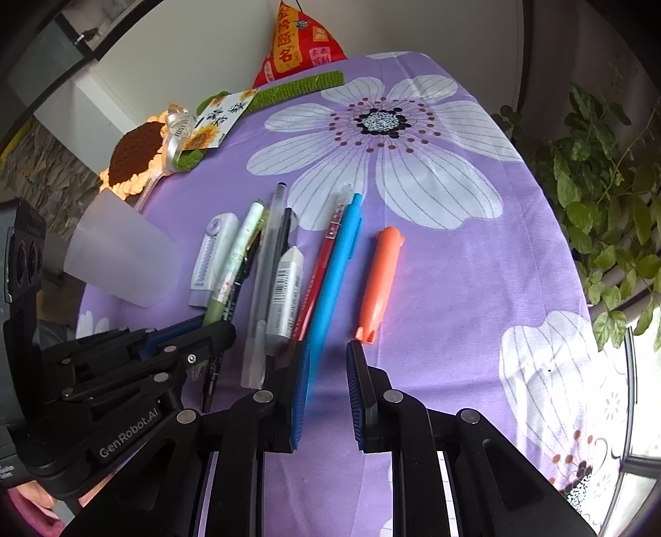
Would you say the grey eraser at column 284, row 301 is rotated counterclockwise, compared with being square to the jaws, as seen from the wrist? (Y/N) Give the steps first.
Ends: upper column 295, row 245; lower column 274, row 357
Axis, lower to upper (right, down, forward): (0.12, -0.91, 0.39)
Fingers: (-0.01, -0.20, 0.98)
Result: N
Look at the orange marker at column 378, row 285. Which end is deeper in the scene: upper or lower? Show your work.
Ends: lower column 362, row 343; upper column 392, row 226
Axis, upper to lower (right, down, forward): (-0.29, 0.90, -0.32)
Result: the upper end
